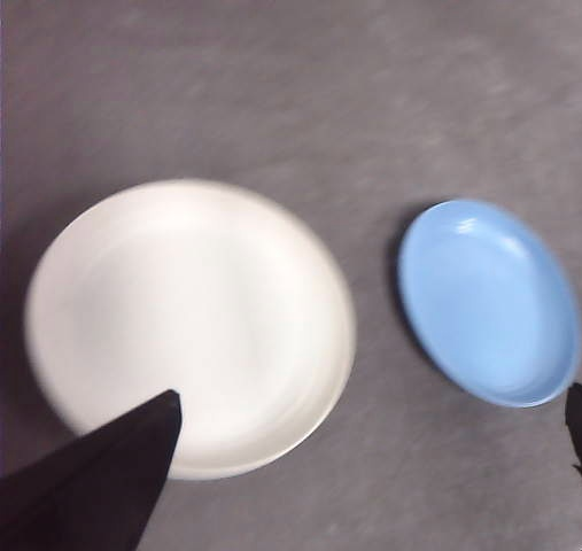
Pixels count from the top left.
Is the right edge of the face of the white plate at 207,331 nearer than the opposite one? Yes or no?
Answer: no
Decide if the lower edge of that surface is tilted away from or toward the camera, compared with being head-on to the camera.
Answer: toward
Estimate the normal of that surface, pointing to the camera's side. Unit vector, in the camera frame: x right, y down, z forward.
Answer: [0.33, -0.39, -0.86]
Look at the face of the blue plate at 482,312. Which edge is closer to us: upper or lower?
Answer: lower
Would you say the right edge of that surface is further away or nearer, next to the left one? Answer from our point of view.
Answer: further away
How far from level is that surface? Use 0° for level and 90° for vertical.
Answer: 1°
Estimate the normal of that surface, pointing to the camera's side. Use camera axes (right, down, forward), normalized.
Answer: [0.35, -0.39, -0.85]
